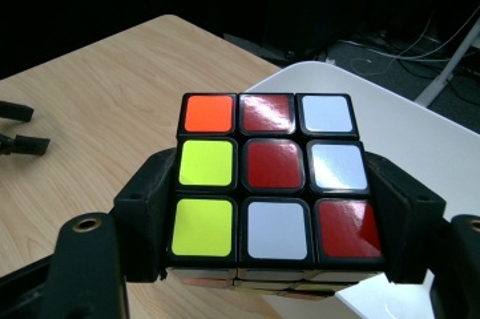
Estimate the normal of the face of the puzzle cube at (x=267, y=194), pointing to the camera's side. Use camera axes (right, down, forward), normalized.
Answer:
[-0.01, -0.50, -0.87]
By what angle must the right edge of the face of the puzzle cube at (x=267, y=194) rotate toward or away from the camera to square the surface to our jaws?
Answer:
Turn it 1° away from the camera.
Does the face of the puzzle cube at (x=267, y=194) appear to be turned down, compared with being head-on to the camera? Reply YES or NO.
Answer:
NO
